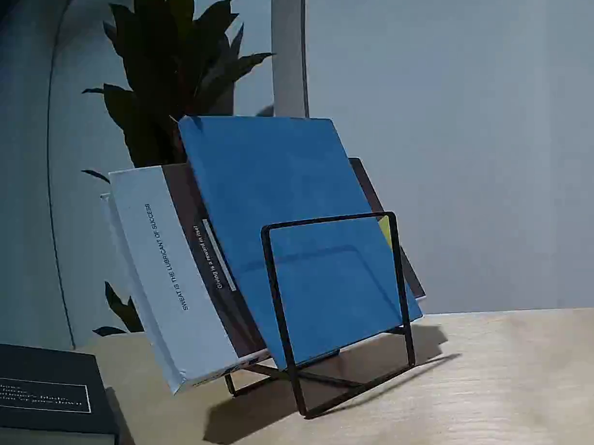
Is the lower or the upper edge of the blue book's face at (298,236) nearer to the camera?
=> Lower.
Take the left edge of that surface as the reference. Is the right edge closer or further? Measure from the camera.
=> Further.
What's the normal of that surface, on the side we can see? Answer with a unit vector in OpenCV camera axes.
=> [0.43, -0.47, -0.77]
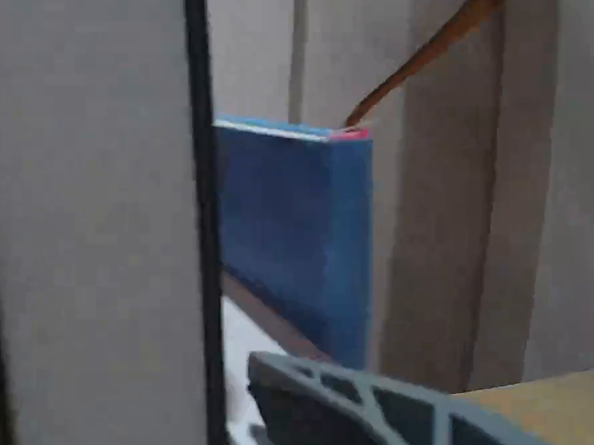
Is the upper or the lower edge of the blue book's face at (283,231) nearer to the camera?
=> Upper.
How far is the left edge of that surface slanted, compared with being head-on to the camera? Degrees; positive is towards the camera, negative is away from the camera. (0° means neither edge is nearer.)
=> -52
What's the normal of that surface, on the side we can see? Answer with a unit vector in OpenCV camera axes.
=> [-0.76, 0.14, -0.63]
